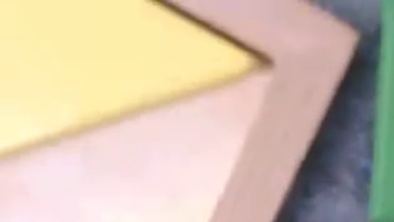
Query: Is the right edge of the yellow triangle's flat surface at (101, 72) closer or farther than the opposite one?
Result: Closer.
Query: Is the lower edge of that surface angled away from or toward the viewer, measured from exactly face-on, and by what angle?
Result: Away by 1°.
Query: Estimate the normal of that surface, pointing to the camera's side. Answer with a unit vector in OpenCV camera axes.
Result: (-0.26, 0.06, -0.96)
